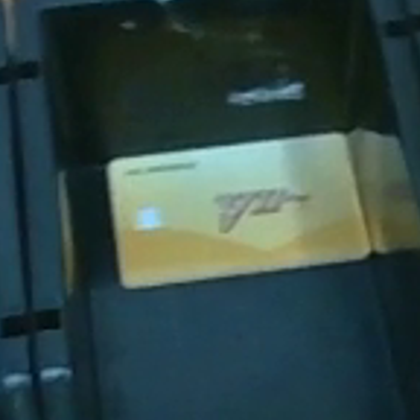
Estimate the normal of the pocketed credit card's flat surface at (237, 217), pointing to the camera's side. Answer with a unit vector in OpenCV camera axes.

[-0.04, -0.53, -0.85]

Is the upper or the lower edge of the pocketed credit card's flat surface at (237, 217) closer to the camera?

the lower edge

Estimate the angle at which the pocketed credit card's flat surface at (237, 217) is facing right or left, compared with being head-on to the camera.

2° left

